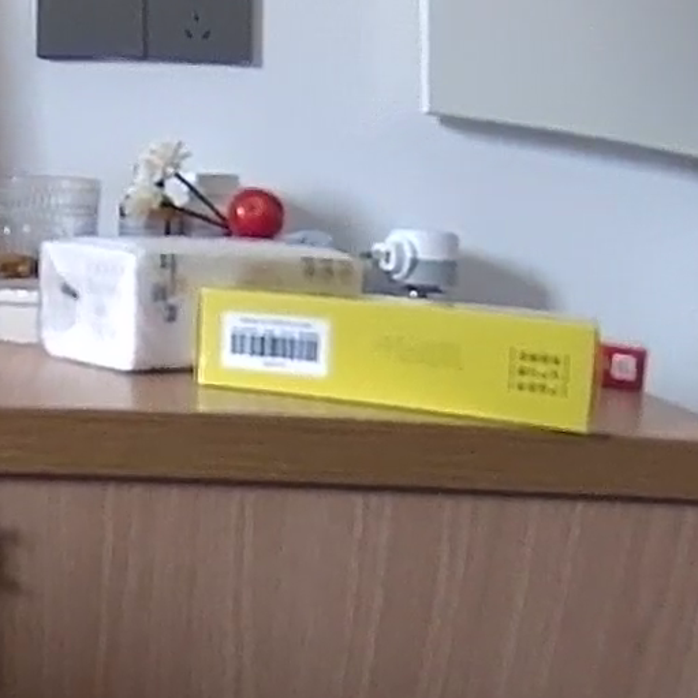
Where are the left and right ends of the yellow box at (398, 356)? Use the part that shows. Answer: (198, 332) and (596, 386)
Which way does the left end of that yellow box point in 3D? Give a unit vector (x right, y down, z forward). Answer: x=-0.97, y=-0.11, z=0.24
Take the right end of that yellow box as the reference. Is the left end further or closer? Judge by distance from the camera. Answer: Further.
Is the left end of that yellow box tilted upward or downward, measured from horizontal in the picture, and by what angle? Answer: 8 deg up.
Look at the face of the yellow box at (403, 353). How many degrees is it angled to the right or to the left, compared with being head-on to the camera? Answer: 11 deg left.
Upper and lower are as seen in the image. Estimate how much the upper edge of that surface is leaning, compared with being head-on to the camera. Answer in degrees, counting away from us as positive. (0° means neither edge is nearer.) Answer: -5
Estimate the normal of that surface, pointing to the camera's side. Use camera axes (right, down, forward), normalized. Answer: x=-0.25, y=0.08, z=-0.97
